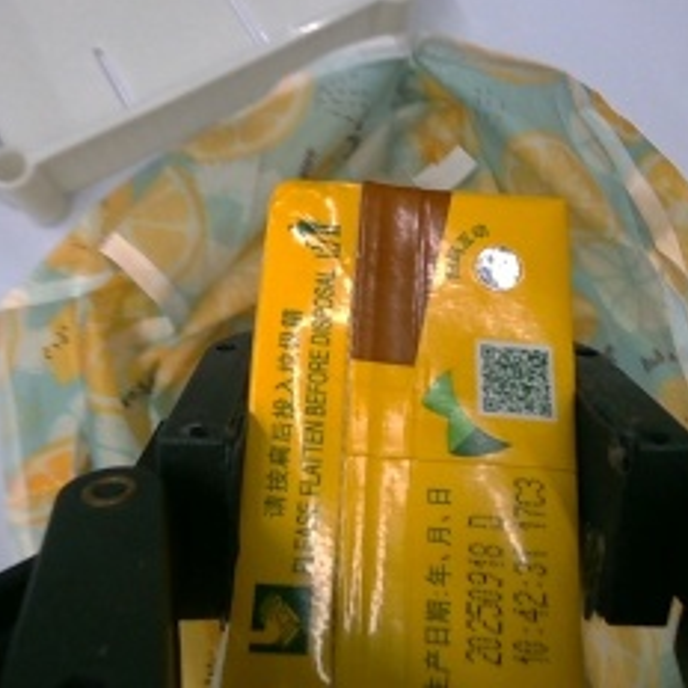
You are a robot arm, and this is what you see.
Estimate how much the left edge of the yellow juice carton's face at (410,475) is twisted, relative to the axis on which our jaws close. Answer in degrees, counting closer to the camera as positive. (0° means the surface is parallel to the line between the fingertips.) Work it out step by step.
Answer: Normal (right, down, forward): (0.06, -0.27, -0.96)
Line between the fingertips: (1.00, 0.01, 0.02)
Result: 2
